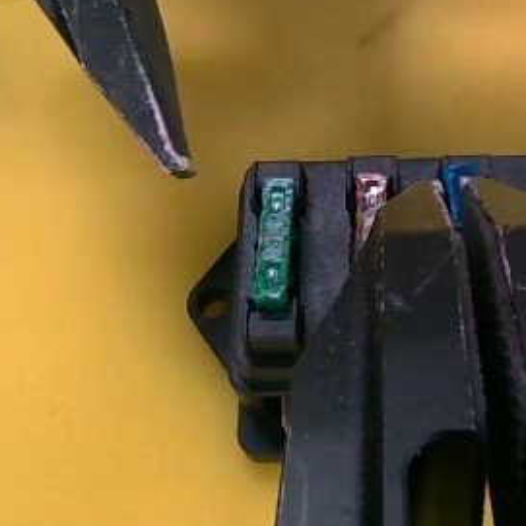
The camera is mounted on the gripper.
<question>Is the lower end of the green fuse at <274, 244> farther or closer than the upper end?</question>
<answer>closer</answer>
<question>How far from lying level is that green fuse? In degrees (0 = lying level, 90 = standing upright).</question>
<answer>9 deg</answer>
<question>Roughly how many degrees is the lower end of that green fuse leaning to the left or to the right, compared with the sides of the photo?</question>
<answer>left by 6 deg</answer>
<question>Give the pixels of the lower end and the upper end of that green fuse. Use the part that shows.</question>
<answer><268, 310> and <281, 178></answer>
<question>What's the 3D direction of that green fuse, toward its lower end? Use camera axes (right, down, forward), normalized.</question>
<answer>x=-0.08, y=0.86, z=-0.50</answer>
